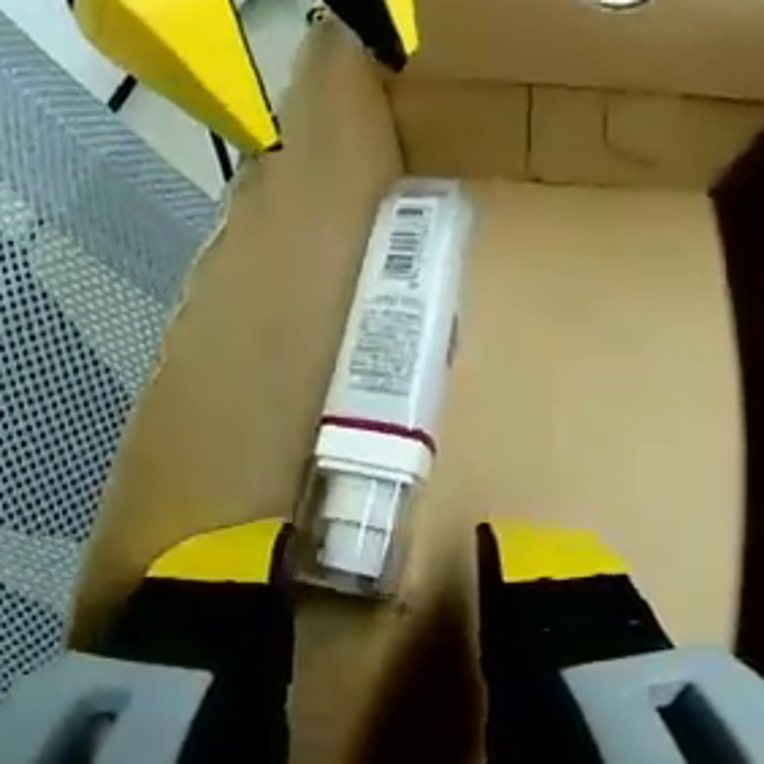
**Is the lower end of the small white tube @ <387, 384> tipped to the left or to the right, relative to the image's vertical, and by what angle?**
13° left

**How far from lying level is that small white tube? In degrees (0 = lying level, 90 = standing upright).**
2°

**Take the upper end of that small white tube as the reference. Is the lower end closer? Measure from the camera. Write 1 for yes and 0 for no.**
1

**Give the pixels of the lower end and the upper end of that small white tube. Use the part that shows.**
<340, 590> and <432, 177>

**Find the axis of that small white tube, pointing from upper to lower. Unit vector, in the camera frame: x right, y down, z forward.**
[-0.21, 0.92, -0.32]

